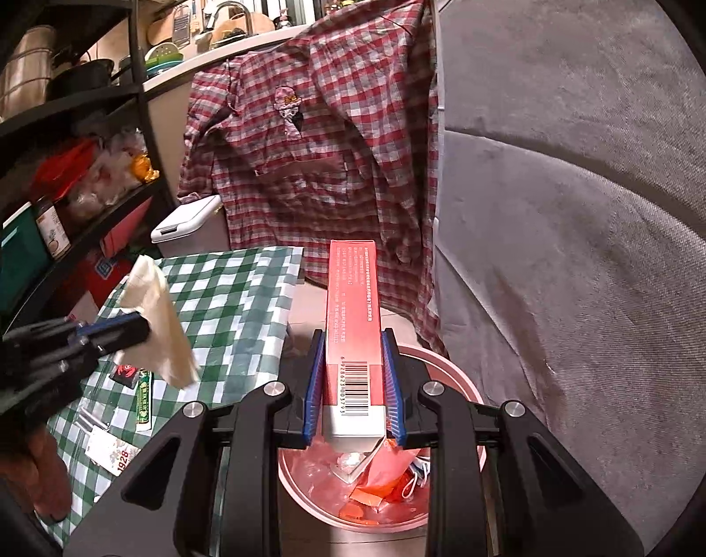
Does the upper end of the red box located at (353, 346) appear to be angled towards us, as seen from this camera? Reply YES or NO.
NO
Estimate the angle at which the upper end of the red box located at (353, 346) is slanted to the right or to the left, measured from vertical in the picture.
to the right by 1°
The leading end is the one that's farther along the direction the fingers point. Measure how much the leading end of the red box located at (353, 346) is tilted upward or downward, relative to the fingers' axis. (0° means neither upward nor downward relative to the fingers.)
upward by 37°
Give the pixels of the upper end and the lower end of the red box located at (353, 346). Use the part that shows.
(355, 240) and (351, 451)
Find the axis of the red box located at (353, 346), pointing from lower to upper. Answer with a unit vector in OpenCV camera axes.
[0.02, -0.80, 0.60]
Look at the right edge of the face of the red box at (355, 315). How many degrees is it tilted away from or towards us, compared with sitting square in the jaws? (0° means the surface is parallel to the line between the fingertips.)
away from us by 1°
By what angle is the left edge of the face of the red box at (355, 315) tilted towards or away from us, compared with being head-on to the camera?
towards us by 2°
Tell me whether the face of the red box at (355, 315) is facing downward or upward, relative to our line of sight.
upward
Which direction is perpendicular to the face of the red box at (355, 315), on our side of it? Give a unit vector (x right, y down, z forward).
[0.03, -0.62, -0.78]
